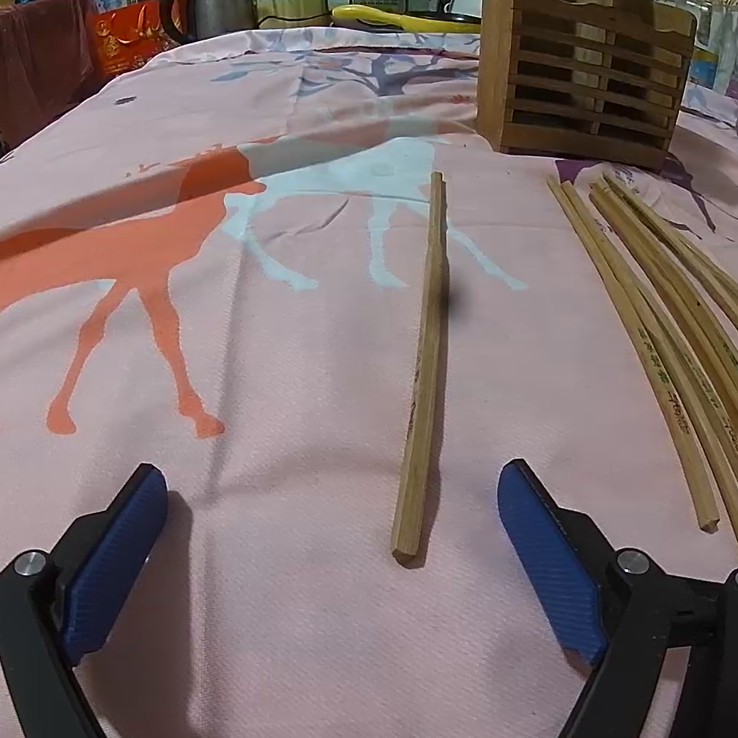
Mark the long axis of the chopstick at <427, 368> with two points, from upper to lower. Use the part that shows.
<440, 171> and <402, 564>

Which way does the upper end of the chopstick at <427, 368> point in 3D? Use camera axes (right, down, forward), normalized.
[0.16, -0.74, 0.66]

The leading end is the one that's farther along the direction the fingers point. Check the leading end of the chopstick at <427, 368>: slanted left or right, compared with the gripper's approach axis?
right

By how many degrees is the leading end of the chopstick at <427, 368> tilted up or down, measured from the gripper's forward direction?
31° up

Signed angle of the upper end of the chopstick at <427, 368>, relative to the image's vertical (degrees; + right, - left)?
5

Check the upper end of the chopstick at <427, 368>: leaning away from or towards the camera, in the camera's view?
away

